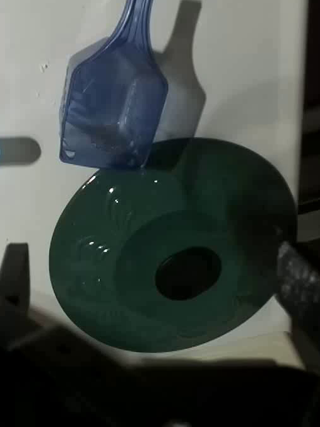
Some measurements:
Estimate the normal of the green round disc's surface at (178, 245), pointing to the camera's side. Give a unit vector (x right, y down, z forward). (0.27, 0.46, -0.85)
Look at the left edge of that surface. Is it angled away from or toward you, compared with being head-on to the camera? Toward me.
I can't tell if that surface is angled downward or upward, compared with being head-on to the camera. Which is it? Downward.
